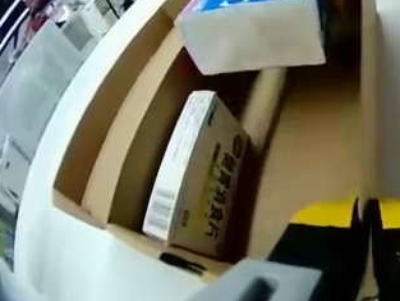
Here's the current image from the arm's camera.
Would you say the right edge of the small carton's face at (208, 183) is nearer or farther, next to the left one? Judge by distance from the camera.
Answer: farther
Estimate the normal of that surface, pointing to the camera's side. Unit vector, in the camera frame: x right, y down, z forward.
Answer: [0.74, 0.06, -0.67]
